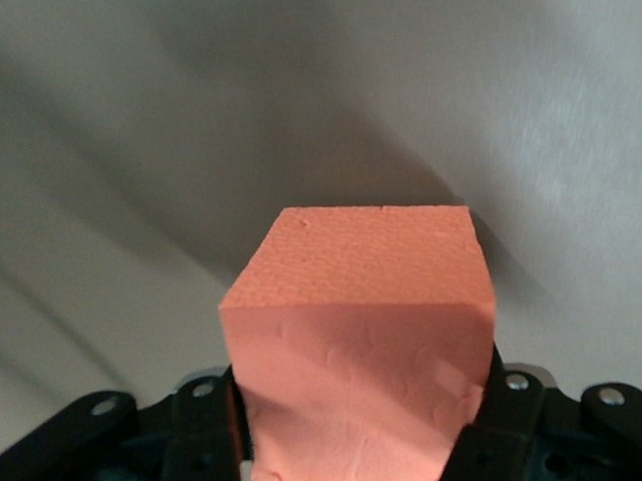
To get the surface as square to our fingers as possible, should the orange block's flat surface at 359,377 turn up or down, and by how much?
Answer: Turn it 10° up
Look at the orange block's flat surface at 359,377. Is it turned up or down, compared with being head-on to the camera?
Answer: Down
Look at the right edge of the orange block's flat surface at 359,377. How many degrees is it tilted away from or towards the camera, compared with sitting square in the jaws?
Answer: 0°
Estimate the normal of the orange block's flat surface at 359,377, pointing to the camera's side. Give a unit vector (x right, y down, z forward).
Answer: [-0.15, 0.41, -0.90]
